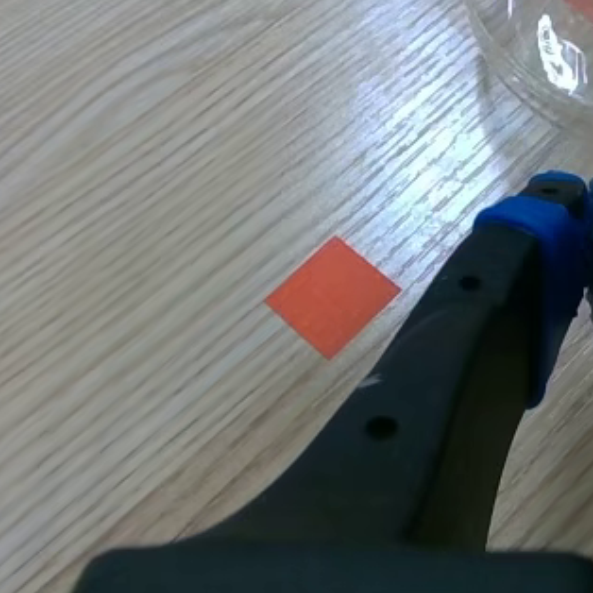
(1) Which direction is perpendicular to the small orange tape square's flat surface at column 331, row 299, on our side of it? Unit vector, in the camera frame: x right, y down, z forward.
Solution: (-0.28, -0.35, -0.90)
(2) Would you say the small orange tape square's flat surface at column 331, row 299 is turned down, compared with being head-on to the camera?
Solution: no
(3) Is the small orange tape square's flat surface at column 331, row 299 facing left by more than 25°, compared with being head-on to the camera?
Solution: no
